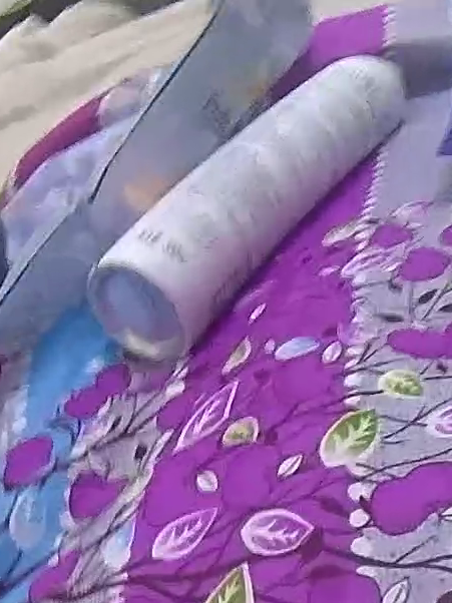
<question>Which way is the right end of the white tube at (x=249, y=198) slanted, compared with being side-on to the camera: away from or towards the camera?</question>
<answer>away from the camera</answer>
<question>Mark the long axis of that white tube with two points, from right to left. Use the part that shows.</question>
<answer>(x=397, y=71) and (x=119, y=344)</answer>
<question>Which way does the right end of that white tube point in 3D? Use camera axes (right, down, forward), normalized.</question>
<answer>[0.53, -0.63, 0.56]</answer>
